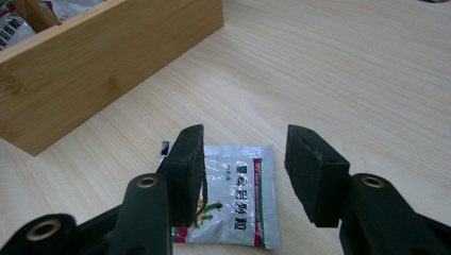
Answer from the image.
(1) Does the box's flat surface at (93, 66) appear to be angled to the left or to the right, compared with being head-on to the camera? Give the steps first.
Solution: Normal (right, down, forward): x=0.73, y=0.53, z=-0.43
Result: to the right
